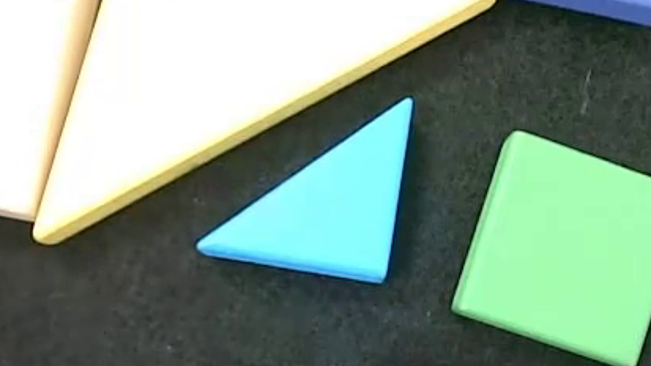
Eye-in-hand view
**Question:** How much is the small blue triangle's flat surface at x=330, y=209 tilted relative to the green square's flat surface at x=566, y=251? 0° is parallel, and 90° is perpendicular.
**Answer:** 2°

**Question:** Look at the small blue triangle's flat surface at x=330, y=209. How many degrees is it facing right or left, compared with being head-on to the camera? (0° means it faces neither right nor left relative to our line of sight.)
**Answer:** Left by 2°

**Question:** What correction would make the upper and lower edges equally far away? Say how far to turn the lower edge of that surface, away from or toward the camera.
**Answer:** Turn it away from the camera by 13°

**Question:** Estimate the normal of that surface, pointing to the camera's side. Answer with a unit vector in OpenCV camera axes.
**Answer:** x=-0.04, y=-0.26, z=-0.97

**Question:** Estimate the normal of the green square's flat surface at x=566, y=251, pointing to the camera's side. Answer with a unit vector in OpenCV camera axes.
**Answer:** x=-0.03, y=-0.22, z=-0.97

